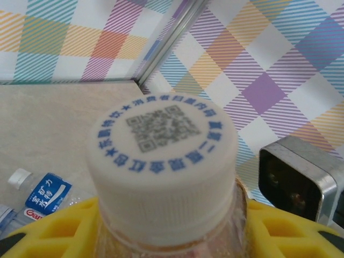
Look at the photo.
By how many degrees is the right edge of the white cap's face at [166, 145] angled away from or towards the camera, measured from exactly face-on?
Towards by 6 degrees.
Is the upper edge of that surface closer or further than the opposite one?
Further.
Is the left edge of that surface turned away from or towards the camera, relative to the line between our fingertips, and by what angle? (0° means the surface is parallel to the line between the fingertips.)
Away by 4 degrees.
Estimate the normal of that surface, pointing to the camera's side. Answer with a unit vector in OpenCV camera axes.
x=-0.06, y=-0.75, z=-0.66
